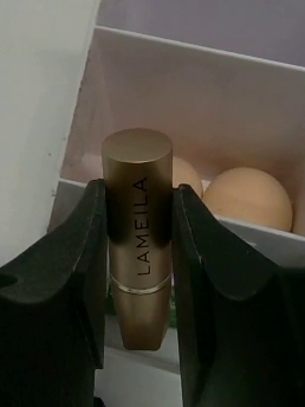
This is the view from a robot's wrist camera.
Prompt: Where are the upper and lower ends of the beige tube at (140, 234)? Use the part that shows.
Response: (139, 129) and (142, 350)

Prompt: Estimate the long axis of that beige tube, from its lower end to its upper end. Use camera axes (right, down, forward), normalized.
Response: [0.00, -0.84, -0.55]

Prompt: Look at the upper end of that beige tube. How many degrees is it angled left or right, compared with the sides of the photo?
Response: left by 1°

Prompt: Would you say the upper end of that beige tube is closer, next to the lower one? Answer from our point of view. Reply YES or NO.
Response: YES

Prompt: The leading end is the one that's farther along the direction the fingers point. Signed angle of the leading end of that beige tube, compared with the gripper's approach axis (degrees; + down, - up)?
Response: -65

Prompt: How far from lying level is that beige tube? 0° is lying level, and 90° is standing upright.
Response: 51°

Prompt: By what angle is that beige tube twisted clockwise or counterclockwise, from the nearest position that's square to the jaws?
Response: 0°

